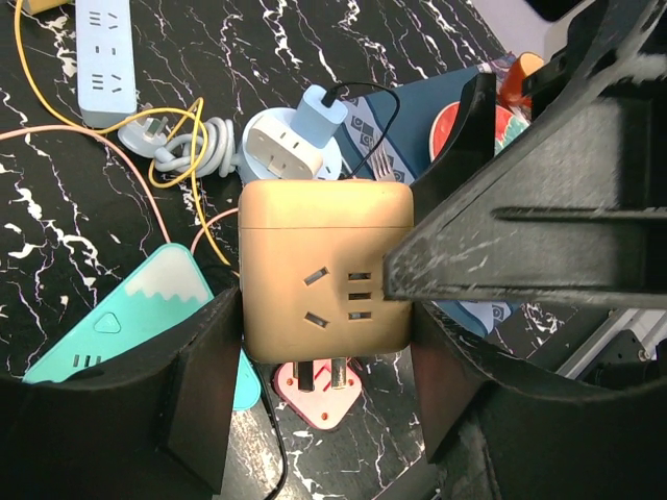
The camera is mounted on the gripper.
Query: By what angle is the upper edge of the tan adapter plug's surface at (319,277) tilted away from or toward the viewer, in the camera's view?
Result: toward the viewer by 10°
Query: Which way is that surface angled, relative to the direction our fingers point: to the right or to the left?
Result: to the right
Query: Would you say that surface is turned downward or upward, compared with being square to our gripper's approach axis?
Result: upward
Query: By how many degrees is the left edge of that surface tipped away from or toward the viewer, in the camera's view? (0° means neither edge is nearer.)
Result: toward the viewer by 9°
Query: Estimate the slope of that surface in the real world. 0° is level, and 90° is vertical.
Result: 30°
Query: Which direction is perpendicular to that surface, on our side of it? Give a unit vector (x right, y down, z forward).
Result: (0.18, 0.11, -0.98)
